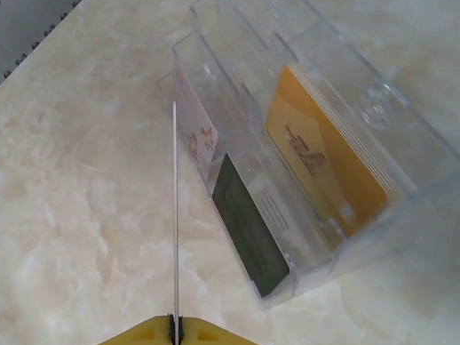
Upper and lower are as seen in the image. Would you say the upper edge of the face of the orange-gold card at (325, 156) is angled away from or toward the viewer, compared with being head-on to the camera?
Toward
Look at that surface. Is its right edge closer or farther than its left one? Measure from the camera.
Closer
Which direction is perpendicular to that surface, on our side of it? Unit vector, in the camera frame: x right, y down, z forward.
[-0.90, 0.24, -0.37]
